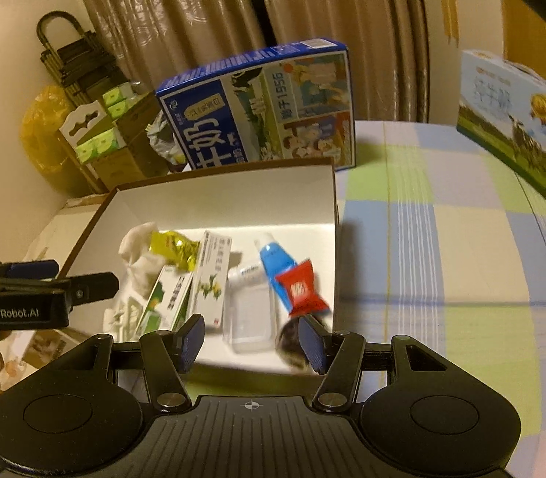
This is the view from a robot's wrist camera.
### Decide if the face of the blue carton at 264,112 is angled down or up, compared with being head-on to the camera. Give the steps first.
Normal (right, down, forward): [0.16, 0.73, -0.66]
Result: down

